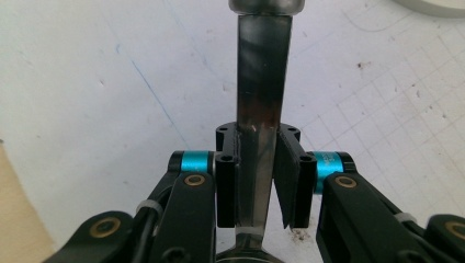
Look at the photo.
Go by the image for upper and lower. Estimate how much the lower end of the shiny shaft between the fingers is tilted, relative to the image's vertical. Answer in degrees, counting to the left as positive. 5
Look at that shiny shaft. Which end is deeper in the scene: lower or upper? the lower end
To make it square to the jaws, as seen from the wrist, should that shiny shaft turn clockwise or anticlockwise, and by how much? turn it anticlockwise by 2°
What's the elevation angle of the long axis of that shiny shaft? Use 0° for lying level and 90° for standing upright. 29°
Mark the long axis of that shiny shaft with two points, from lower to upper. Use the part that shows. (248, 246) and (266, 15)
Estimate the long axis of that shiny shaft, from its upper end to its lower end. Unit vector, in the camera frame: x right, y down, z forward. (-0.03, 0.91, 0.41)
